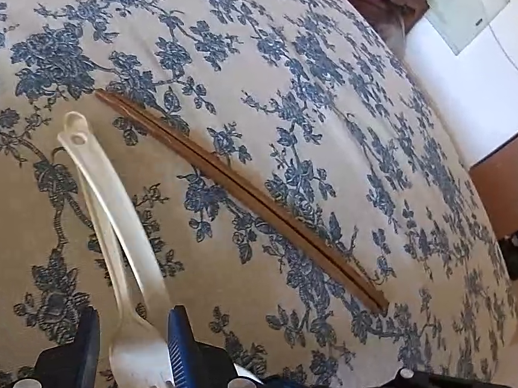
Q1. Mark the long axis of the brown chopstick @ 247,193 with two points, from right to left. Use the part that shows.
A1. 387,310 and 97,89

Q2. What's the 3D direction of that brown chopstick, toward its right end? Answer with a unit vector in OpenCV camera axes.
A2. [0.78, 0.59, 0.19]

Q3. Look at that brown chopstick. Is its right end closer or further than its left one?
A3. further

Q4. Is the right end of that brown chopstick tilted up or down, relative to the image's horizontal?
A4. down

